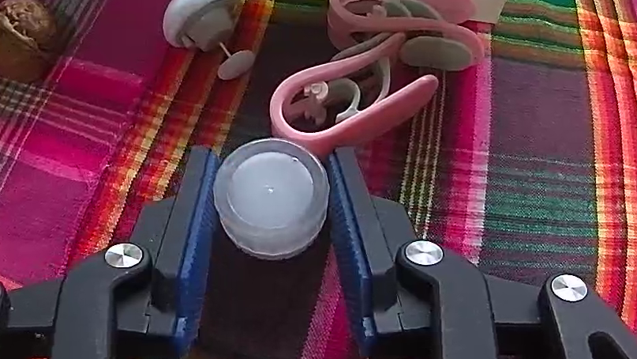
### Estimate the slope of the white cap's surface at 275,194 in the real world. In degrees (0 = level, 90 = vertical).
9°

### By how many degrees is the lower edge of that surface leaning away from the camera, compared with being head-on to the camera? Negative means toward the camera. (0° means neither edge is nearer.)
-13

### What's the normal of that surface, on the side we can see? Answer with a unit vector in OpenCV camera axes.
x=-0.05, y=-0.25, z=-0.97

